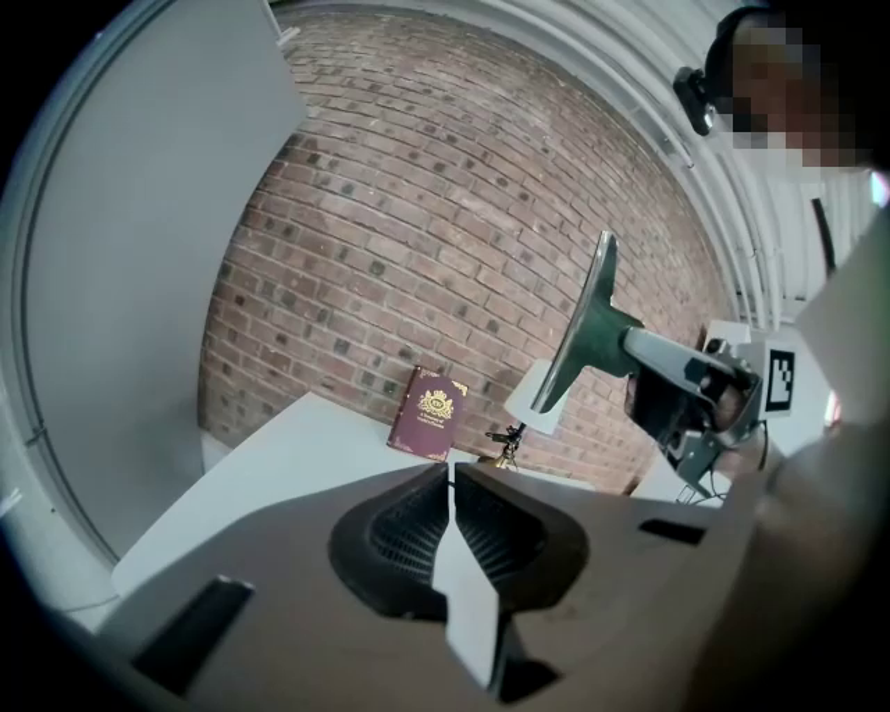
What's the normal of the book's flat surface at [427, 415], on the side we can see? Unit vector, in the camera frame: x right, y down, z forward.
(0.35, -0.20, -0.92)
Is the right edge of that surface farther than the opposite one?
Yes.
